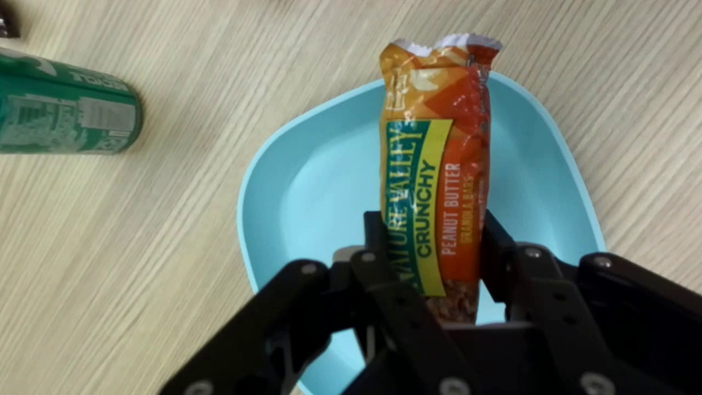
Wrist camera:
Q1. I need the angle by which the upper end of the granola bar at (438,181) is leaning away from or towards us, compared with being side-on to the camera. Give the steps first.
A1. Ends: upper (439,35); lower (437,323)
Axis, lower to upper (right, down, forward): x=-0.02, y=-0.99, z=-0.14
Result: 6 degrees towards.

